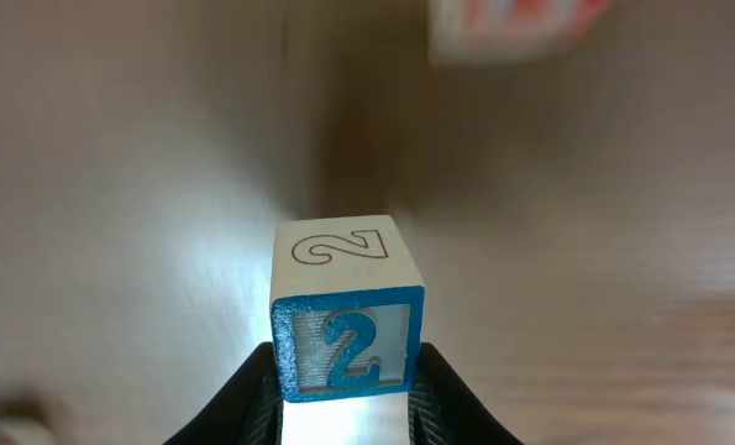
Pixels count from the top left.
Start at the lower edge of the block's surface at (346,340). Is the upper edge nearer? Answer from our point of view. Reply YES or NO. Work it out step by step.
Normal (right, down, forward): [0.13, 0.37, -0.92]
Result: YES
